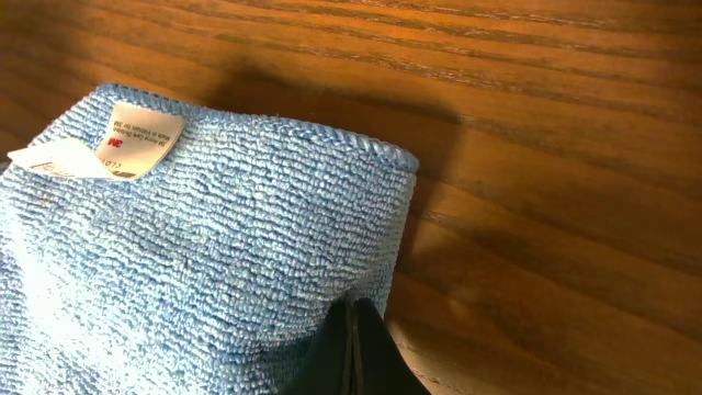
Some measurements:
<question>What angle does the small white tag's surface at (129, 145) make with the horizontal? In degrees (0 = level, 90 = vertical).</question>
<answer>25 deg</answer>
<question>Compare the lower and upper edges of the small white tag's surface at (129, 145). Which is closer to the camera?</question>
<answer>lower</answer>
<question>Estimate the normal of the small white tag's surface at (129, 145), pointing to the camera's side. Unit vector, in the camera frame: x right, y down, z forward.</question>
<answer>(0.02, -0.31, -0.95)</answer>
